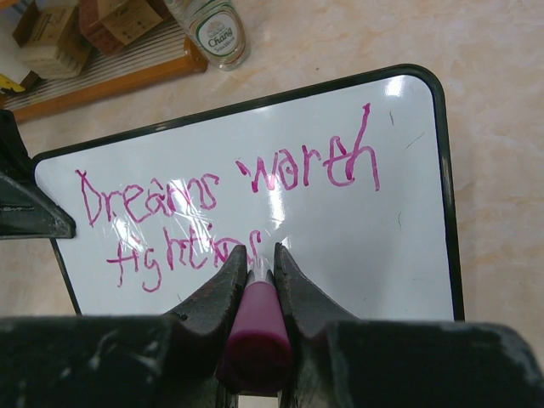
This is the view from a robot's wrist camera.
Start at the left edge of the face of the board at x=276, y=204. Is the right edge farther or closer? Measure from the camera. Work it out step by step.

Normal (right, down, forward): x=-0.29, y=0.24, z=-0.93
Result: closer

